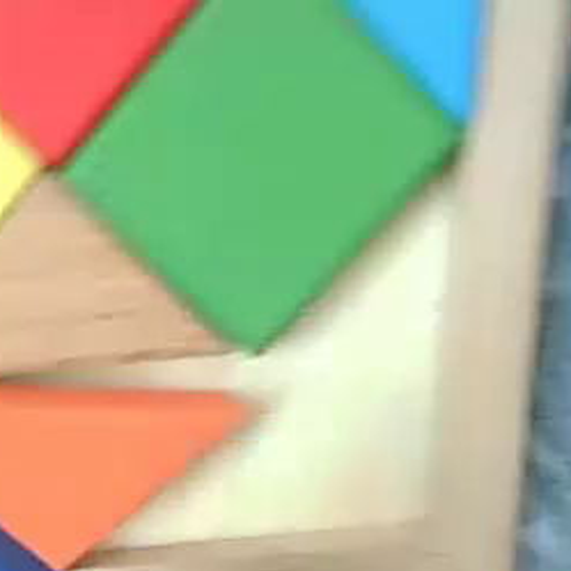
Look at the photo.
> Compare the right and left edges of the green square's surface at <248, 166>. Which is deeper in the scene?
Right
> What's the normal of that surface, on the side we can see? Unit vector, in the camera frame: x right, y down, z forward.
[0.19, 0.16, -0.97]
